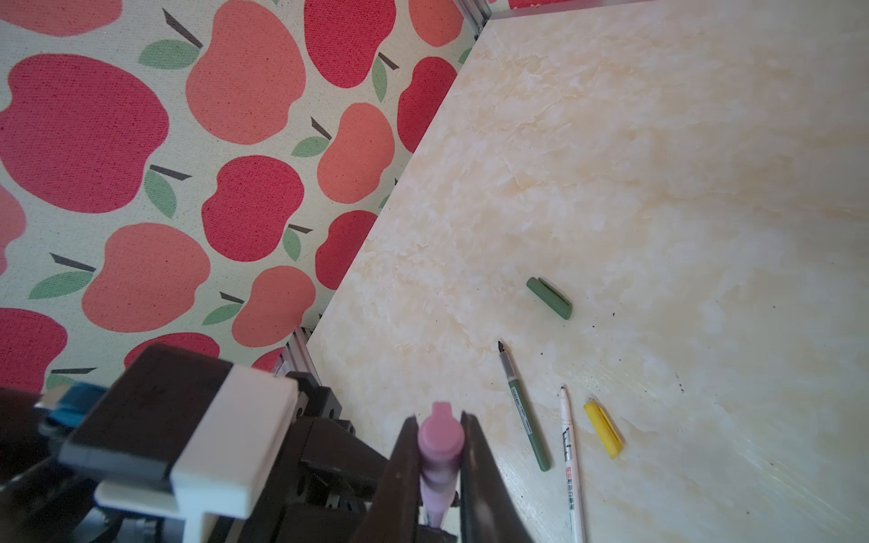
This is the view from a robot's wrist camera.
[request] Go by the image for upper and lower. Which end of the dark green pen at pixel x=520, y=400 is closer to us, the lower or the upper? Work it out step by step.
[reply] Ends: lower x=546, y=470; upper x=498, y=341
Axis, upper to lower (right, down, forward): x=0.24, y=0.80, z=-0.56
Result: lower
